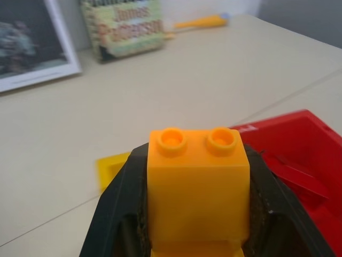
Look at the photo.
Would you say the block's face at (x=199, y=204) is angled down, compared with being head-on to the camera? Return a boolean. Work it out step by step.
Normal (right, down, forward): [-0.01, 0.15, -0.99]
Result: True
